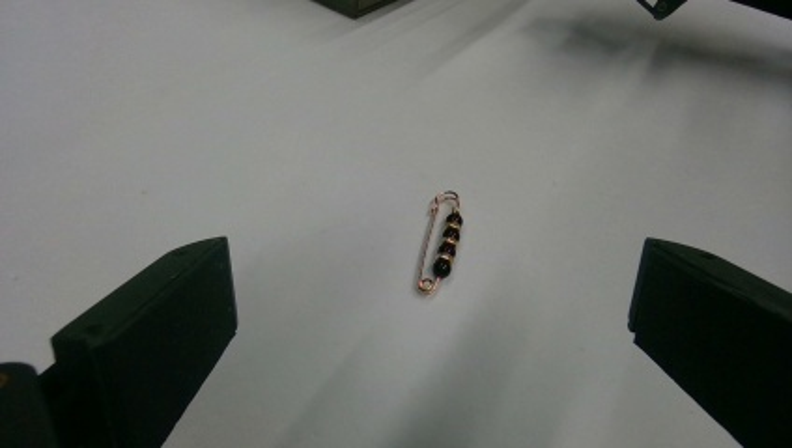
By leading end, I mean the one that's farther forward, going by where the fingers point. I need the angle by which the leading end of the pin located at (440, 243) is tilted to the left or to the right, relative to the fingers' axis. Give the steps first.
Ends: upper (452, 191); lower (427, 294)
Axis, lower to upper (right, down, forward): [0.26, -0.74, 0.63]
Fingers: [0.00, -0.30, 0.95]
Result: 17° to the right.
